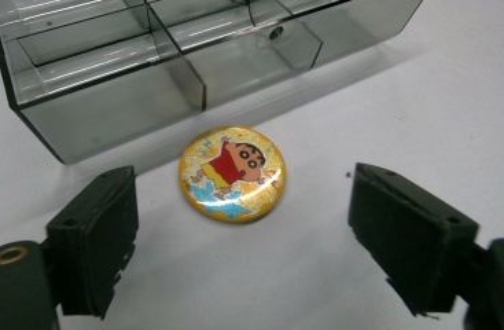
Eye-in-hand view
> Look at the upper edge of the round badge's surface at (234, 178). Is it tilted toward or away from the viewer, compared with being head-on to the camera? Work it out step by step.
Normal (right, down, forward): x=0.13, y=-0.47, z=-0.87
Result: Away.
